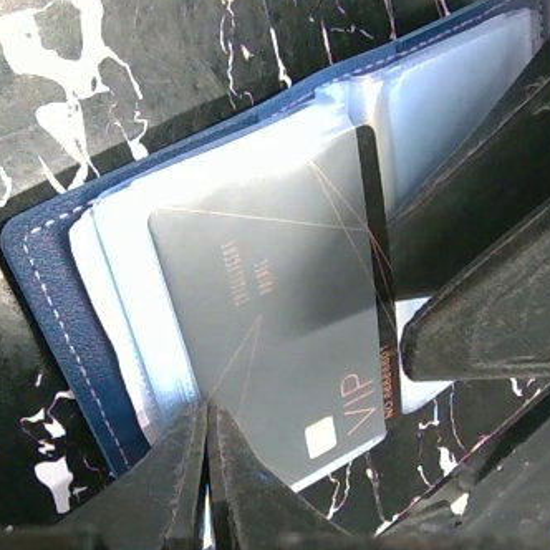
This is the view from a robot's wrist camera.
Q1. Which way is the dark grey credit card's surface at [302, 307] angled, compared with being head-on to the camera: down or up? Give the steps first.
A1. Normal (right, down, forward): (0.53, 0.28, -0.80)
Result: Down.

